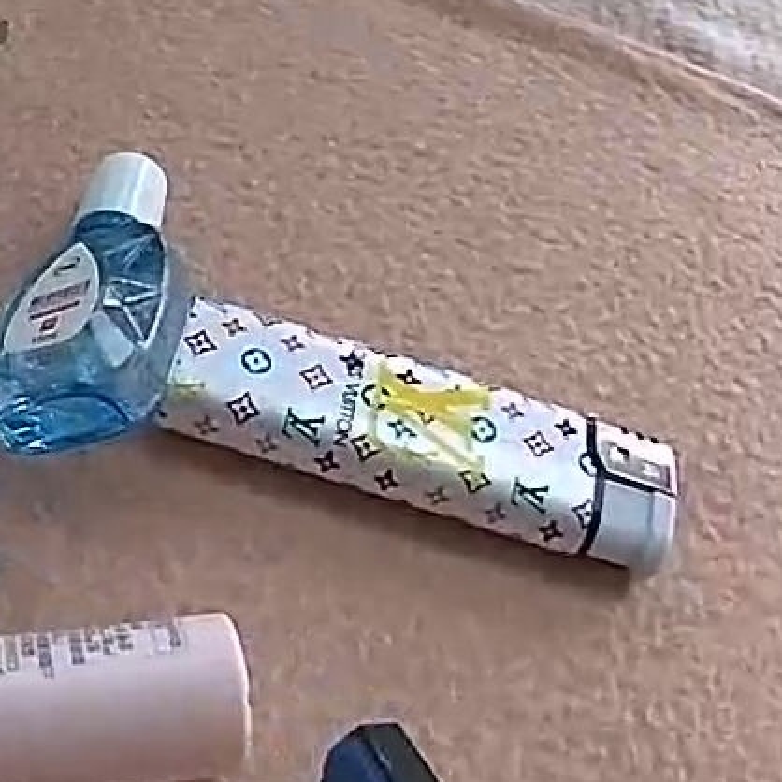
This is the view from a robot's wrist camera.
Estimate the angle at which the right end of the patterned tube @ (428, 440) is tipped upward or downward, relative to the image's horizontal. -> Down by 18 deg.
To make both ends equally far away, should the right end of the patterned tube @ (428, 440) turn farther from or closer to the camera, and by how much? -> Turn it closer to the camera by 10 deg.
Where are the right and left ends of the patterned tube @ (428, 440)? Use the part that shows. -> (679, 522) and (174, 362)
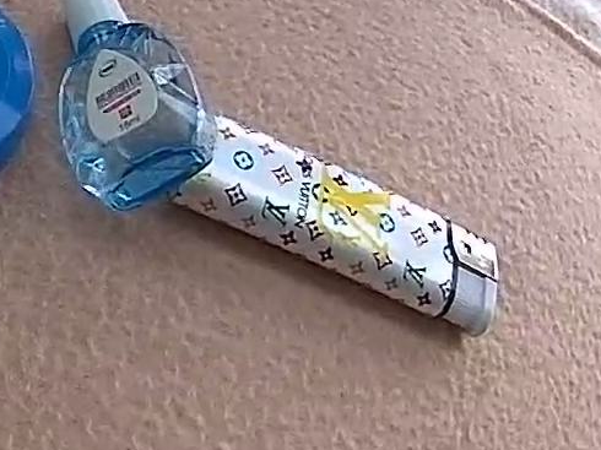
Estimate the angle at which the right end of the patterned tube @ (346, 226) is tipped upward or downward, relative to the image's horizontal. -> Down by 26 deg.
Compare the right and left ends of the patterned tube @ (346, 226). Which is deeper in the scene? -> Right.
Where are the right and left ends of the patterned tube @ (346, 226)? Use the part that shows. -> (497, 307) and (188, 153)
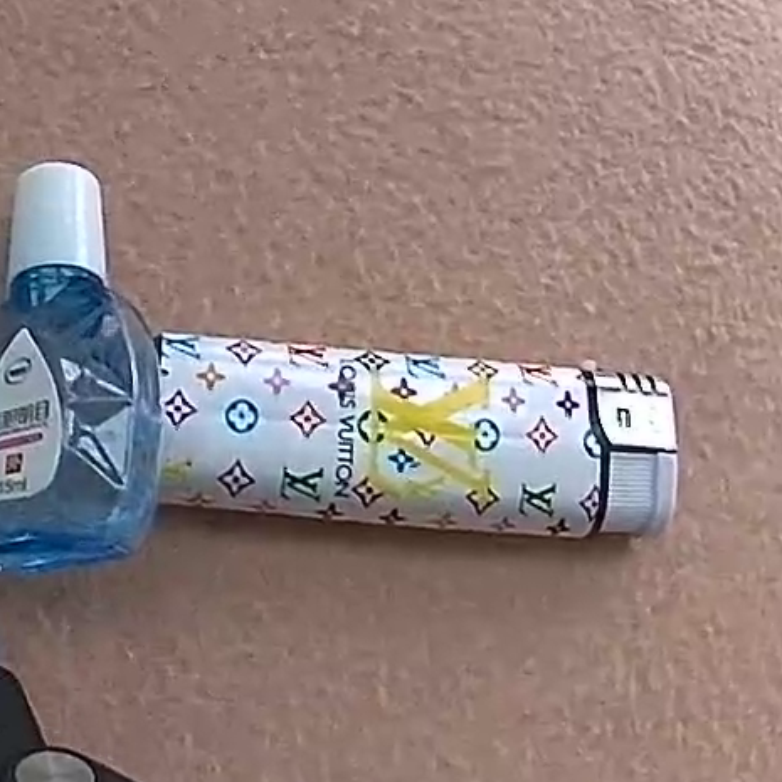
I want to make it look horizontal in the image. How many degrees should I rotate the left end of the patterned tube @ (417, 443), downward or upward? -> Turn it down by 5 deg.
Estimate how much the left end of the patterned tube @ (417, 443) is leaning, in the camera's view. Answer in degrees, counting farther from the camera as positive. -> -18
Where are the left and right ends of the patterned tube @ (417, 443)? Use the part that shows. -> (150, 415) and (678, 466)
